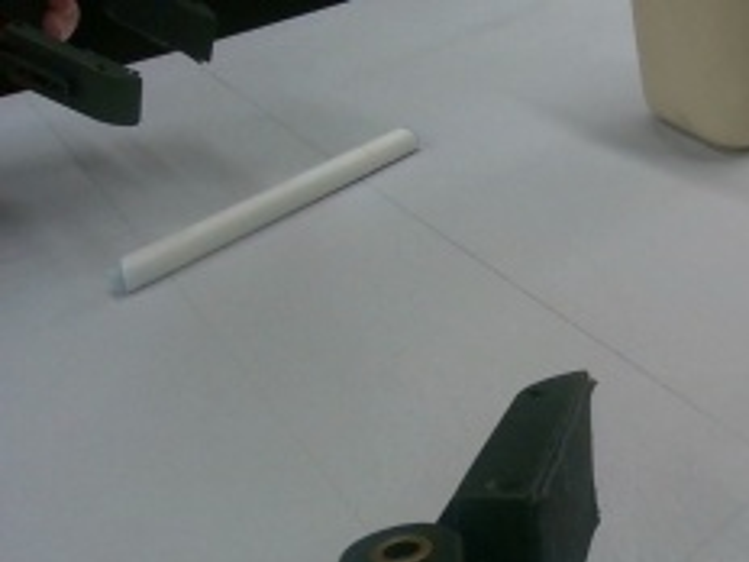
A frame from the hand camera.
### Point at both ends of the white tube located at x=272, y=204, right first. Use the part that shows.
x=414, y=135 and x=110, y=284

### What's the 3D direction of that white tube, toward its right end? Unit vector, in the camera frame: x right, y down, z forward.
x=0.80, y=-0.52, z=0.30

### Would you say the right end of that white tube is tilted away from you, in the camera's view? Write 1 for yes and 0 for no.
1

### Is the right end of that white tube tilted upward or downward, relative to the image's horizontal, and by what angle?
up by 26 degrees

